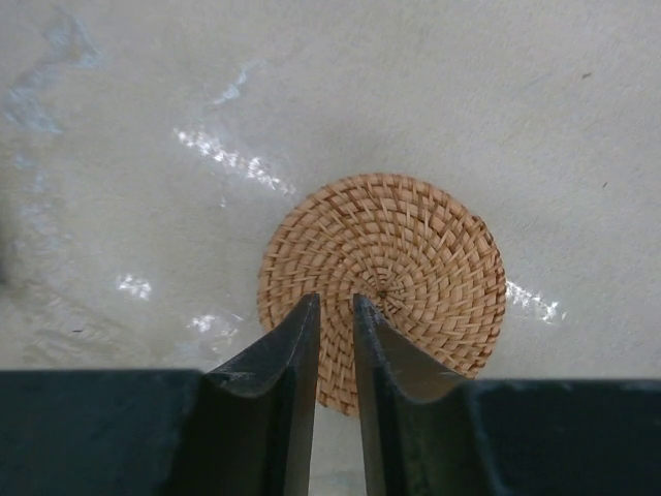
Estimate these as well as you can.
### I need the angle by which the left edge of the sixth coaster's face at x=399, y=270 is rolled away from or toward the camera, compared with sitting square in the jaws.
away from the camera by 4°

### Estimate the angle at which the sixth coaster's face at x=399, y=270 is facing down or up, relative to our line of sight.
down by 4°

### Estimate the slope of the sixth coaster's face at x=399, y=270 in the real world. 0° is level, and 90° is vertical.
0°

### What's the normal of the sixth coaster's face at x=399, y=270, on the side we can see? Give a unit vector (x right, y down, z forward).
[-0.10, 0.02, -1.00]

